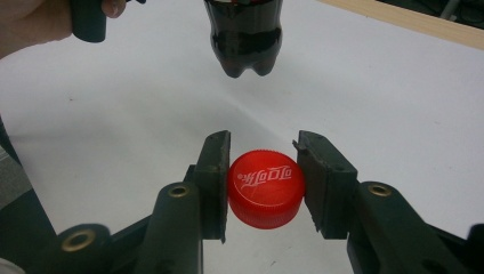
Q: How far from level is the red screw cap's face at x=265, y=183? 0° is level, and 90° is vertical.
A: 10 deg.
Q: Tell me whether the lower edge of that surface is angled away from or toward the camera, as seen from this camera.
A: Toward.
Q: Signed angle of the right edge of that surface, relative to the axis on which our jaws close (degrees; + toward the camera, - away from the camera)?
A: 0
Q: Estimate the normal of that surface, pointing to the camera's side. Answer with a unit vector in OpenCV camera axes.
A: x=0.01, y=-0.70, z=-0.71
